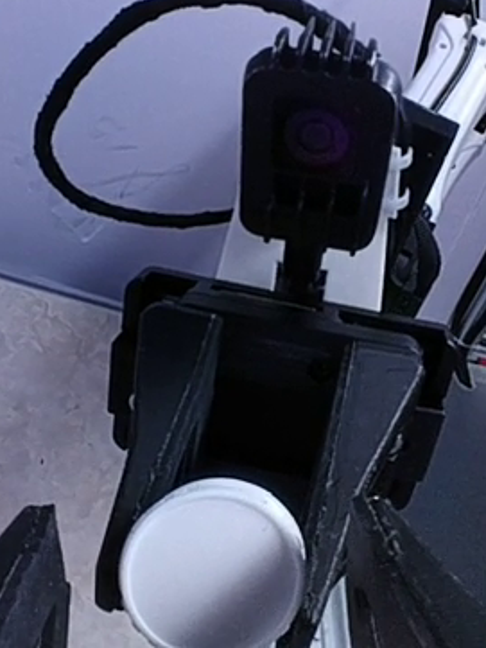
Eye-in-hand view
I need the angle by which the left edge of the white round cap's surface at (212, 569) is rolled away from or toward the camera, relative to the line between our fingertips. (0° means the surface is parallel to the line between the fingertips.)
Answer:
2° toward
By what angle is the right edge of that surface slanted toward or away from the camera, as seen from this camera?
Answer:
3° away
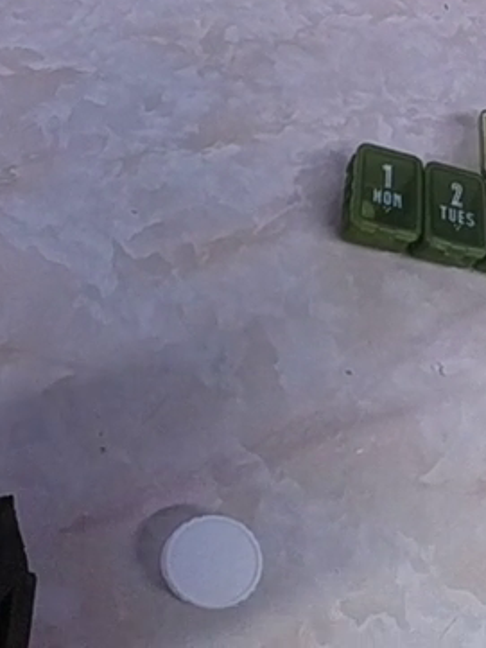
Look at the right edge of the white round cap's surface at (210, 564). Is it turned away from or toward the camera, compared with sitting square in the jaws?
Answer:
Away
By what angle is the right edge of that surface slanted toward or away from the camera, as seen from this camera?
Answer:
6° away
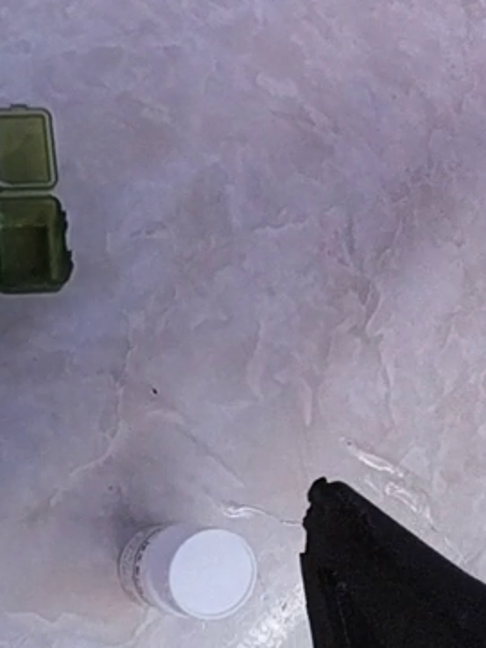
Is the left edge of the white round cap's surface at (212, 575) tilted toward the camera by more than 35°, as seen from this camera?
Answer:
No
